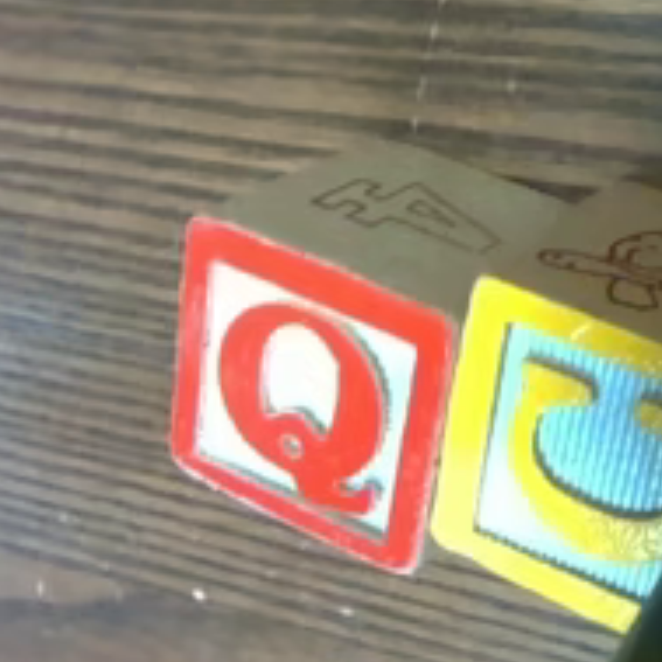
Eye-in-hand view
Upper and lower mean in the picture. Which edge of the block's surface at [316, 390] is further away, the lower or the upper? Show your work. Normal (right, down, forward): (-0.59, 0.35, -0.73)
Result: lower
